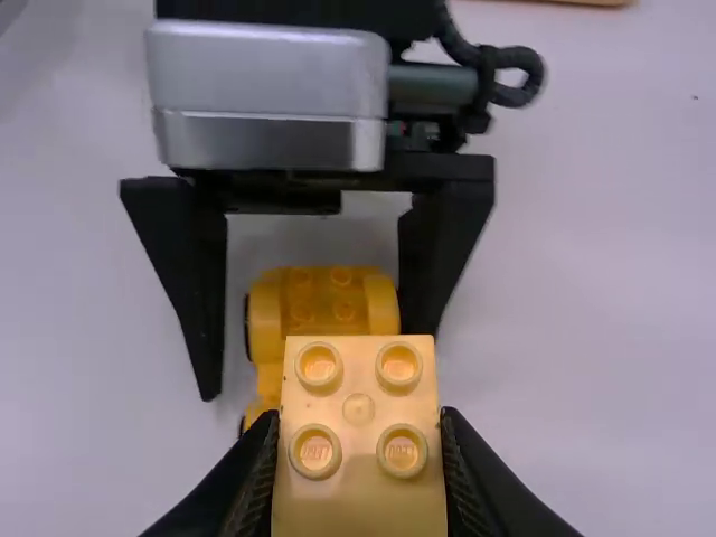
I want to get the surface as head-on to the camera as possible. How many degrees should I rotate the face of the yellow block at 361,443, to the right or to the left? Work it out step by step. Normal (right, down, forward): [-0.05, -0.45, -0.89]
Result: turn it to the right by 2°
